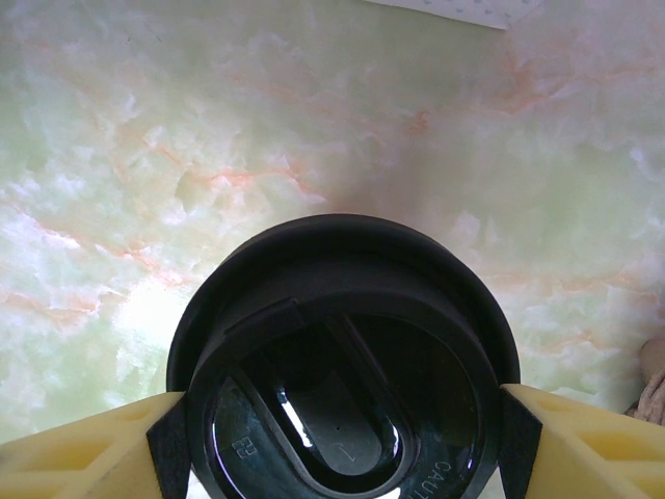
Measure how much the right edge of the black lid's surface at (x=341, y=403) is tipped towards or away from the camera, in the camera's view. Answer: 0 degrees
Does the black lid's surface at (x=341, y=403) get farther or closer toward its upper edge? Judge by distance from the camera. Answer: Closer
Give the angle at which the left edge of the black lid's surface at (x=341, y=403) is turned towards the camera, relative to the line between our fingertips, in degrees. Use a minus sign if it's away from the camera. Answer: -1
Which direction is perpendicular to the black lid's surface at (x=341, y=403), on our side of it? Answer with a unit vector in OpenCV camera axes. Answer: x=-0.02, y=0.26, z=-0.97
